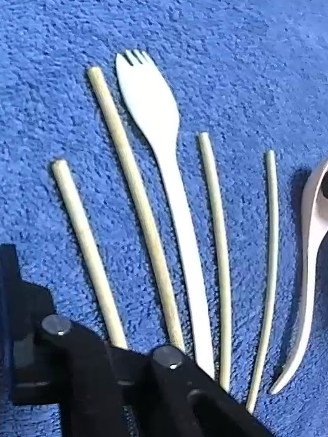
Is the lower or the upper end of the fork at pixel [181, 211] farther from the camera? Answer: lower
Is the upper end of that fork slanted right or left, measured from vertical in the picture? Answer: left
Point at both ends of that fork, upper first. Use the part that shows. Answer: [131, 49] and [204, 378]
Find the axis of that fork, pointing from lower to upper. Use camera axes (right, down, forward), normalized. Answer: [-0.24, -0.96, -0.16]
